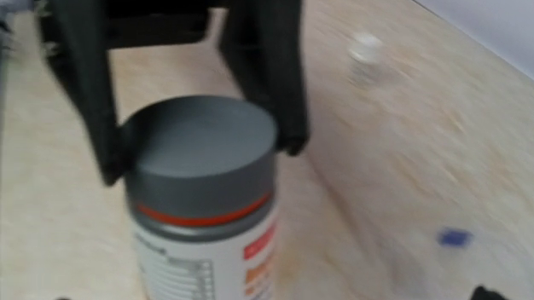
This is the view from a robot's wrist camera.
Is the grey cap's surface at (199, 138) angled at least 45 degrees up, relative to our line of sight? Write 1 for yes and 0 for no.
1

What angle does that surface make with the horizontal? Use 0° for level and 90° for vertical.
7 degrees.

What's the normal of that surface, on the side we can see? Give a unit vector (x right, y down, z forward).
x=0.07, y=-0.81, z=-0.58

